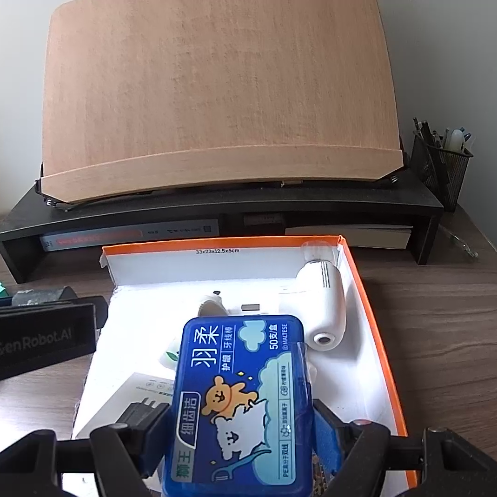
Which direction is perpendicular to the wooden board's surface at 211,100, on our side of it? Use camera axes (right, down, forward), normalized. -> x=0.03, y=0.10, z=-0.99
